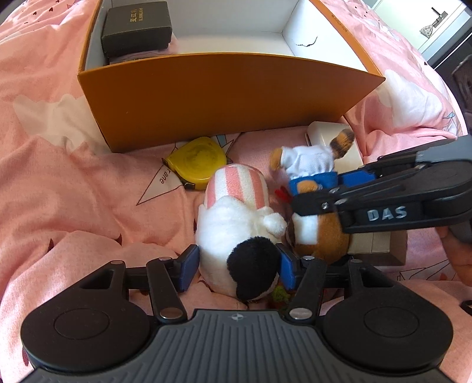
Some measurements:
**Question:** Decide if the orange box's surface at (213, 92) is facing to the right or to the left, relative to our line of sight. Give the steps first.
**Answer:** Normal (right, down, forward): (0.28, 0.94, -0.21)
Result: right

